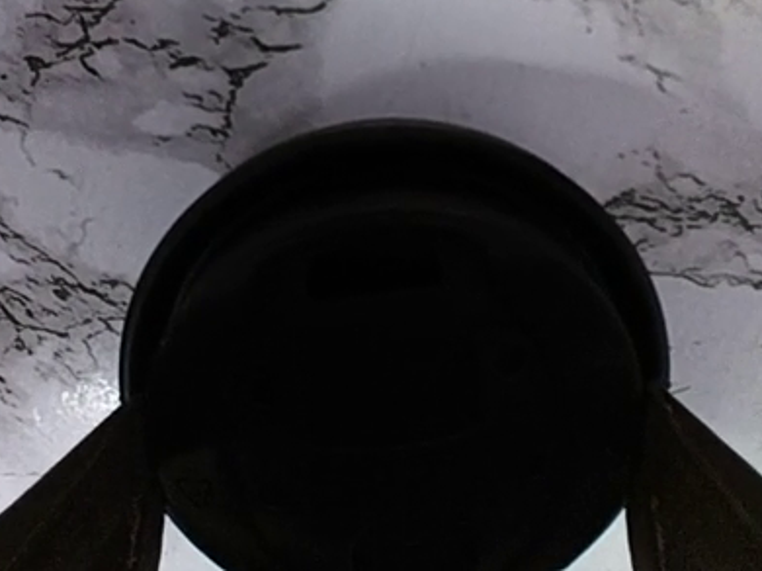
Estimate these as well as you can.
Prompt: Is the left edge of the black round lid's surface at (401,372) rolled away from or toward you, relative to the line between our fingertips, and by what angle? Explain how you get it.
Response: Normal (right, down, forward): x=-0.03, y=0.22, z=-0.98
Line between the fingertips: x=1.00, y=-0.01, z=-0.01
Result: 1° away from me

